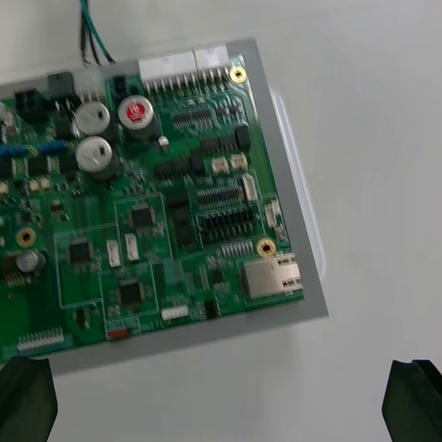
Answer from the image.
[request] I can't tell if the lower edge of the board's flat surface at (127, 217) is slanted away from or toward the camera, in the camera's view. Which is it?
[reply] Toward
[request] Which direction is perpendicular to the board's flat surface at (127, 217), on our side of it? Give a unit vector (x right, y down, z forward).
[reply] x=-0.02, y=-0.17, z=-0.99
